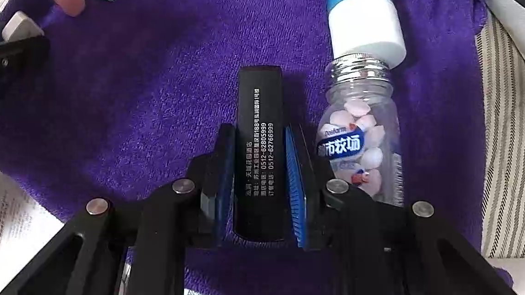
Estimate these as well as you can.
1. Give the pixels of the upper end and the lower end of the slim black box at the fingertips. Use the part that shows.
[260, 66] and [258, 241]
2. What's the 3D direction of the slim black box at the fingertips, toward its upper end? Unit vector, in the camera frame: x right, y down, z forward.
(0.01, -0.98, 0.20)
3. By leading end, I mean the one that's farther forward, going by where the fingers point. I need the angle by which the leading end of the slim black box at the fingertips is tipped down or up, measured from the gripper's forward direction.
46° up
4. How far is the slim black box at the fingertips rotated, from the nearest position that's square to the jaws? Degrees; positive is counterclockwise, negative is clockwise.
-1
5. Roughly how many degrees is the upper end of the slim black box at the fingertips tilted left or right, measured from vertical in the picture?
1° right
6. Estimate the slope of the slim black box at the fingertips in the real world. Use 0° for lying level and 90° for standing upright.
1°
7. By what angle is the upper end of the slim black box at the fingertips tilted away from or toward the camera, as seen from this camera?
11° away
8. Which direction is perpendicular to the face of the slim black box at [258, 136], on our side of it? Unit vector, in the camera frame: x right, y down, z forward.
(0.01, -0.22, -0.98)
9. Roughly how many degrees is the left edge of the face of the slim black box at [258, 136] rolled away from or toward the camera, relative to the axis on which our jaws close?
0°
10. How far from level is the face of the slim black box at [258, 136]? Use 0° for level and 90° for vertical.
6°
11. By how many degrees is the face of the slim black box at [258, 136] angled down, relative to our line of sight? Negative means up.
-15
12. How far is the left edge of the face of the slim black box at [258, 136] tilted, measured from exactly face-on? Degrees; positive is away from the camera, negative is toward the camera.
0
